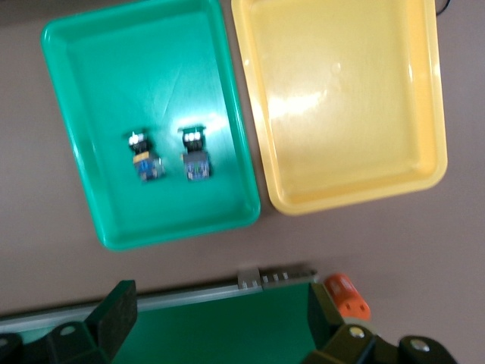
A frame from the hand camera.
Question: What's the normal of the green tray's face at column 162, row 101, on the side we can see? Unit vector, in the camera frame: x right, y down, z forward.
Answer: x=-0.01, y=0.15, z=-0.99

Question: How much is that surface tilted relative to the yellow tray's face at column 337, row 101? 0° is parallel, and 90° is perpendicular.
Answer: 0°.

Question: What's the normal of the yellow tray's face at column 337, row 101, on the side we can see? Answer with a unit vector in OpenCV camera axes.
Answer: x=-0.01, y=0.16, z=-0.99

